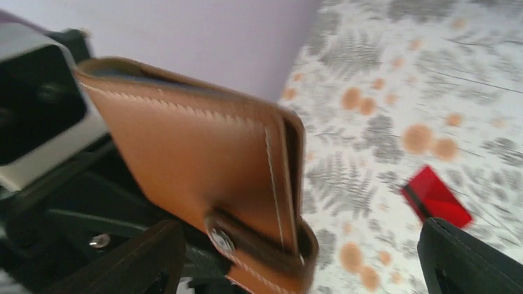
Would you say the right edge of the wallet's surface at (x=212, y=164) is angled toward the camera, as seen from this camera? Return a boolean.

true

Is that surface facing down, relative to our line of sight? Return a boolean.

true

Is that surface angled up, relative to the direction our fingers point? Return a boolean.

false

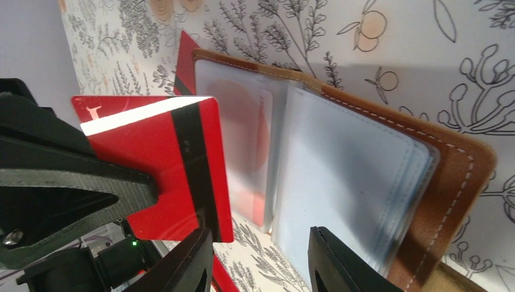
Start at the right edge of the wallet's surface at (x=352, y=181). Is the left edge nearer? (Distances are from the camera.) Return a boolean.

false

